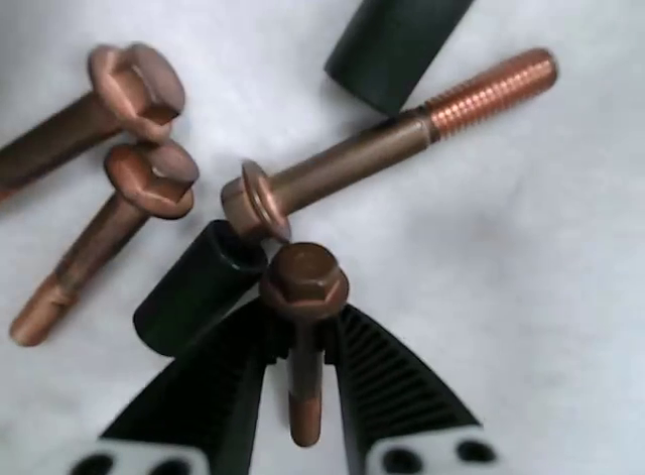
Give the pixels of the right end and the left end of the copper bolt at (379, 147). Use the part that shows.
(554, 59) and (229, 222)
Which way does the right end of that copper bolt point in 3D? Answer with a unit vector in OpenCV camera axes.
(0.90, -0.43, -0.10)
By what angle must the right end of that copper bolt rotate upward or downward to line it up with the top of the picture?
Turn it downward by 27°.
